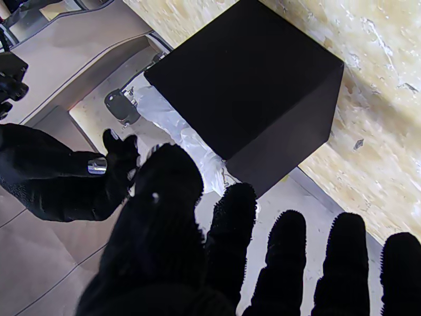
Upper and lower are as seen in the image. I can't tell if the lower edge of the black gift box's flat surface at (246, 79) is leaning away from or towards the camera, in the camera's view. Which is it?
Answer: towards
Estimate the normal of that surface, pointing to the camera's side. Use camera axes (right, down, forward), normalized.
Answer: [-0.26, -0.42, -0.87]
